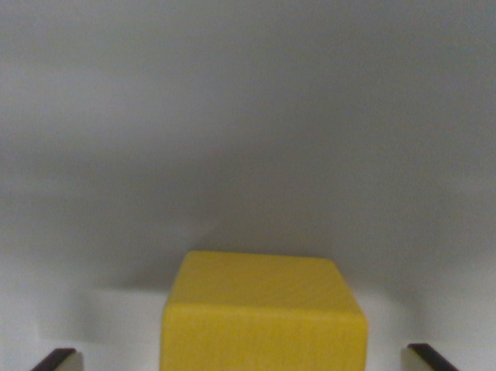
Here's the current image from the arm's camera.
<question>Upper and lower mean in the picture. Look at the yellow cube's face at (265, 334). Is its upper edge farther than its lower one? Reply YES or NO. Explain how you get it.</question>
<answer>Normal (right, down, forward): x=0.02, y=0.08, z=-1.00
Result: NO</answer>
